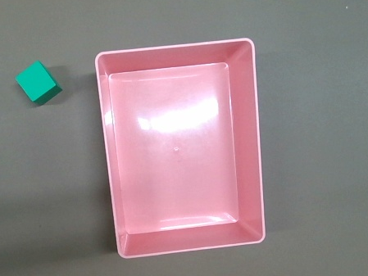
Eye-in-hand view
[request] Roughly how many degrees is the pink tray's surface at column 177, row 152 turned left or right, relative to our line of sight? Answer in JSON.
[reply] {"direction": "right", "degrees": 7}
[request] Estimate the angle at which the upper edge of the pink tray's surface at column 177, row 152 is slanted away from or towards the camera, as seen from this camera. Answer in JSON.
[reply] {"direction": "towards", "degrees": 2}
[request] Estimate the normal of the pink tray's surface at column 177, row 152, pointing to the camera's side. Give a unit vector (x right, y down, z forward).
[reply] x=0.15, y=-0.01, z=-0.99
